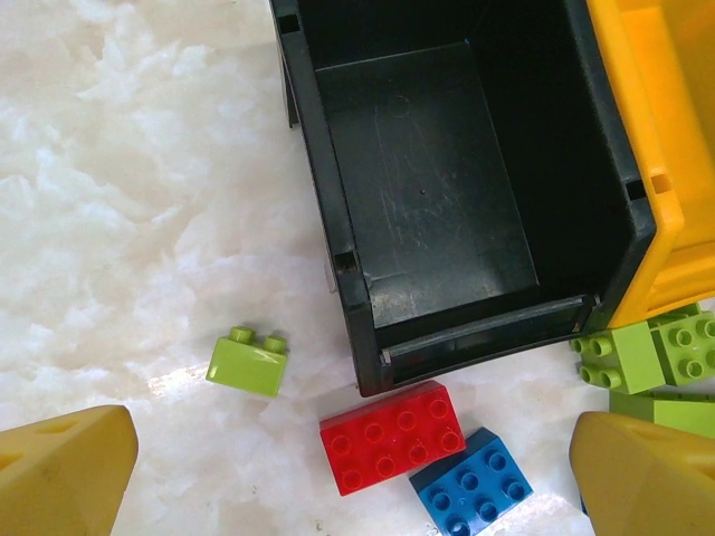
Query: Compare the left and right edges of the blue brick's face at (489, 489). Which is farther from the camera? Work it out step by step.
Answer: Normal (right, down, forward): [0.09, -0.14, -0.99]
Result: Right.
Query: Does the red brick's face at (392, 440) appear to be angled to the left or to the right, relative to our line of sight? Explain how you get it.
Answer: Normal (right, down, forward): [0.10, -0.15, -0.98]
Result: Right.
